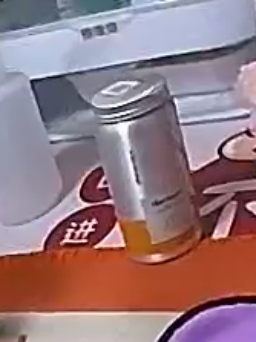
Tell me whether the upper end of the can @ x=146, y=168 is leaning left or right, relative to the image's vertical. Left.
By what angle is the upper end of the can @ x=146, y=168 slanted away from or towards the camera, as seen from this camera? 21° towards the camera.
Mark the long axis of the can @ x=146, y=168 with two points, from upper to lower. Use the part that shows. x=129, y=76 and x=166, y=259
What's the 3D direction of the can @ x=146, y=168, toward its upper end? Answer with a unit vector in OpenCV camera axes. x=-0.23, y=-0.91, z=-0.35
